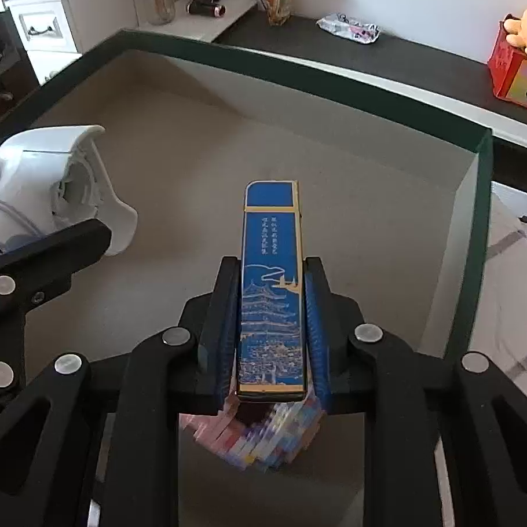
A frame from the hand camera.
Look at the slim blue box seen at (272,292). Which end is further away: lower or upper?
The upper end
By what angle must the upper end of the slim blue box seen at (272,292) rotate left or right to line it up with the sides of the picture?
Turn it right by 1 degree
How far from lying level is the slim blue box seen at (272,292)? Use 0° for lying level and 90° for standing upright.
6 degrees
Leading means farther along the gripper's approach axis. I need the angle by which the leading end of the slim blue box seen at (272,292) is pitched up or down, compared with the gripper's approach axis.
Up by 29 degrees
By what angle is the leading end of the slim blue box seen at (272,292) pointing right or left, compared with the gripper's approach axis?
0 degrees
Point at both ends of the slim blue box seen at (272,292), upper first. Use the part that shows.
(271,181) and (273,401)
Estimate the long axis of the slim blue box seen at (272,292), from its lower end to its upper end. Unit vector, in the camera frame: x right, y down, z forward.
[0.01, -0.84, 0.55]
